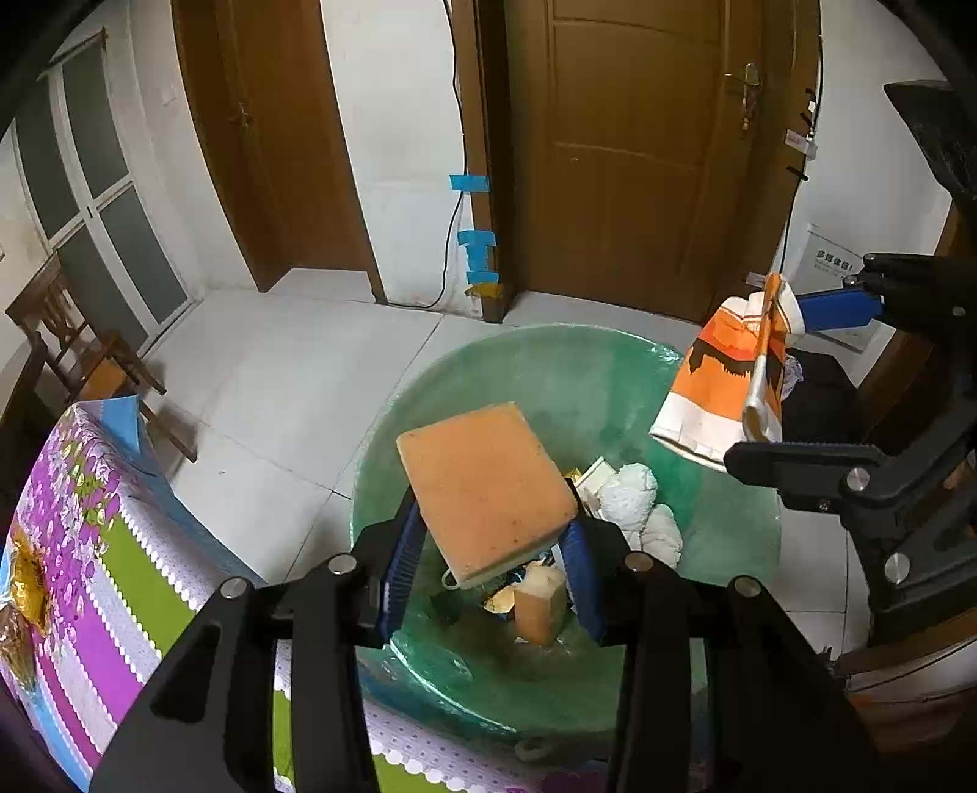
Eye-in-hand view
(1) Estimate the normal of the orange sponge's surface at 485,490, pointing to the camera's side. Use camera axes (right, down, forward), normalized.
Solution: [0.01, -0.68, -0.74]
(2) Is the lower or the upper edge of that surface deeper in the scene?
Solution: Upper.
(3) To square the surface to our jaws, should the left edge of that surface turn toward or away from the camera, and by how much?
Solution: 0 degrees.
